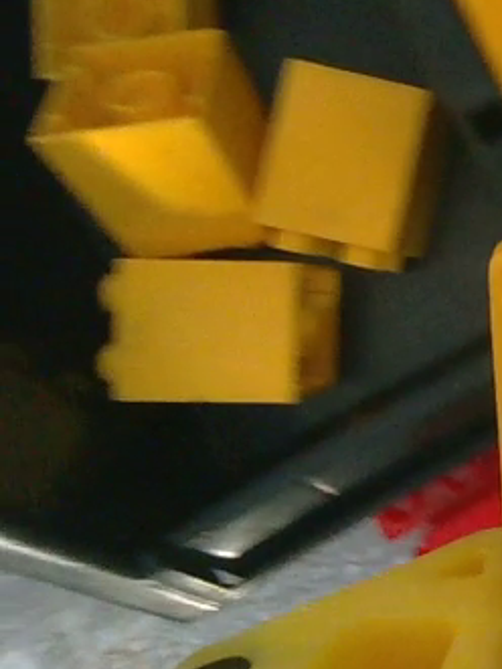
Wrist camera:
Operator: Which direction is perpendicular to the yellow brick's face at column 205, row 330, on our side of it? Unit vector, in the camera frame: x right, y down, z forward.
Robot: [-0.36, 0.05, -0.93]
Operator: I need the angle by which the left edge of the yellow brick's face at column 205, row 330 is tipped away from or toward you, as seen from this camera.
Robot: Away by 24°
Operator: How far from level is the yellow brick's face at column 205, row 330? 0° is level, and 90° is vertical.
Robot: 1°
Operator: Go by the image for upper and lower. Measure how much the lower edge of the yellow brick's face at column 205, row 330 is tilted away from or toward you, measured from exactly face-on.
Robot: Away by 3°
